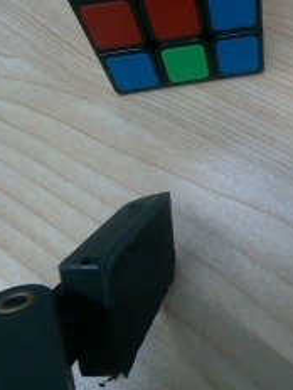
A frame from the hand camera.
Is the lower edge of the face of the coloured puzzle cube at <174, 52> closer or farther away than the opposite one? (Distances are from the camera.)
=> farther away
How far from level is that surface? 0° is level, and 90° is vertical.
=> 87°
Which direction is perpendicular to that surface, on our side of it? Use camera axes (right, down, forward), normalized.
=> [0.03, 0.83, -0.56]
